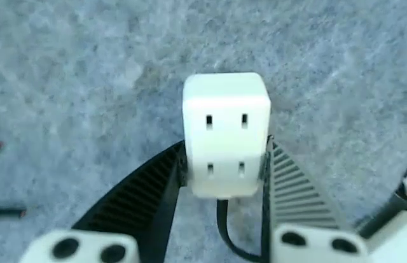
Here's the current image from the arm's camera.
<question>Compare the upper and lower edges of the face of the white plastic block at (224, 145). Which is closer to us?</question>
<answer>upper</answer>
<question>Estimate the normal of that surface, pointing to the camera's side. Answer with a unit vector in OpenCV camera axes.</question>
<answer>(0.00, 0.58, -0.81)</answer>
